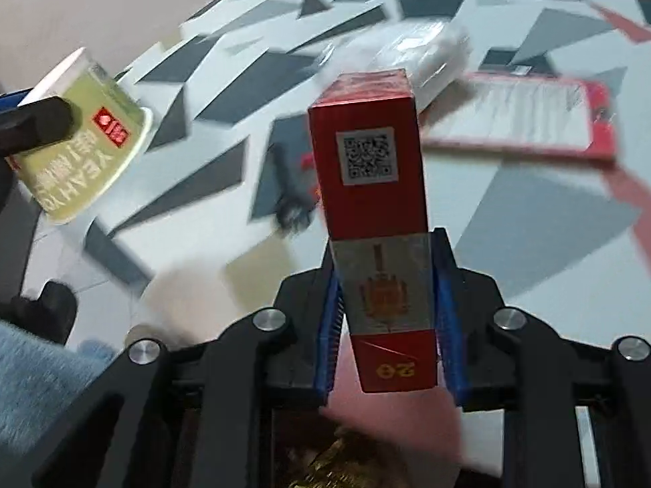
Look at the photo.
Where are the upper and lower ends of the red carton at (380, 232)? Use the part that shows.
(361, 72) and (401, 391)

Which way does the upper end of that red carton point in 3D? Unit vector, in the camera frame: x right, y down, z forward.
x=-0.16, y=-0.85, z=-0.51

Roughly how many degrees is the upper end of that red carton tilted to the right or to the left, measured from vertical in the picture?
7 degrees to the left

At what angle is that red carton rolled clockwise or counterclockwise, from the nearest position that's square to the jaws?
6 degrees counterclockwise

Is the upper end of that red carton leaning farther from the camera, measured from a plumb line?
Yep

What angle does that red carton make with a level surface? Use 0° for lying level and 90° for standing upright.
67 degrees

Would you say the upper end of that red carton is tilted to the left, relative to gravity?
Nope

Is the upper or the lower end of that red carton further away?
The lower end

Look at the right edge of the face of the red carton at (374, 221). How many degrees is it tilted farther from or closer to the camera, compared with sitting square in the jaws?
0 degrees

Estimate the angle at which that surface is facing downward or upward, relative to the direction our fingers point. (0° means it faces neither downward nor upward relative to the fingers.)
3 degrees downward

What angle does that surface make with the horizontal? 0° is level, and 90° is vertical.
68 degrees

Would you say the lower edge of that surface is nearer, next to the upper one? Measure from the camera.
Nope

